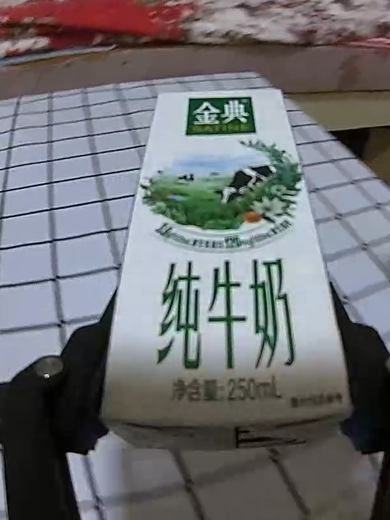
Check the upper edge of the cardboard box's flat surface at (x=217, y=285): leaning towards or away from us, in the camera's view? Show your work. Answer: Normal (right, down, forward): x=-0.07, y=-0.60, z=-0.80
Result: Away
